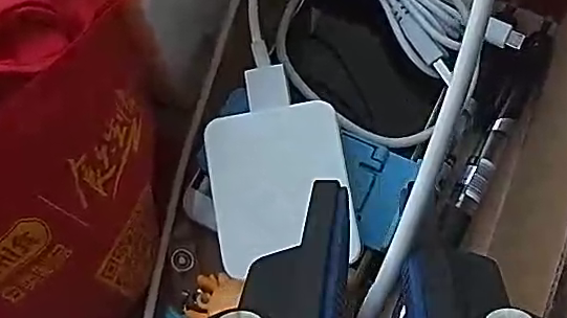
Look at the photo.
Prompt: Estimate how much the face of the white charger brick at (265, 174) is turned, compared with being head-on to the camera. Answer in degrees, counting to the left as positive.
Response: 7

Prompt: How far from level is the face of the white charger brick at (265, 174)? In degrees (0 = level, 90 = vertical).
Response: 3 degrees

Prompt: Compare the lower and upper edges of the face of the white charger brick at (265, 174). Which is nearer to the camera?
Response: lower

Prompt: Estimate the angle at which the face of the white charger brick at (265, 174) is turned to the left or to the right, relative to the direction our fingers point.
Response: 2 degrees right

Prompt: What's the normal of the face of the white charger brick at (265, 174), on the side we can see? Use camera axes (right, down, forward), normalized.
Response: x=-0.09, y=-0.27, z=-0.96

